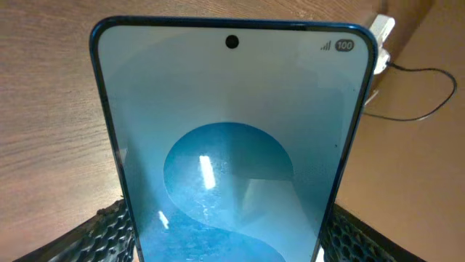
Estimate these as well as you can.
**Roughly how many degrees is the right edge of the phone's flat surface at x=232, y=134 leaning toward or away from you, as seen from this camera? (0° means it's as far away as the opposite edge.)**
1 deg toward

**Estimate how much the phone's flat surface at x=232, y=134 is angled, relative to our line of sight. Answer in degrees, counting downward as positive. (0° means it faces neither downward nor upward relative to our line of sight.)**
29

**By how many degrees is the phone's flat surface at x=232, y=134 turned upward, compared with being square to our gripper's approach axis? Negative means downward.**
-3

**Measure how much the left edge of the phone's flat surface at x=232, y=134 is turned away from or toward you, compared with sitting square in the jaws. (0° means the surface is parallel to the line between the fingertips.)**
0 deg

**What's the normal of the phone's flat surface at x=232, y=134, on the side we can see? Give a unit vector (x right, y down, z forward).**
(-0.01, 0.48, -0.88)

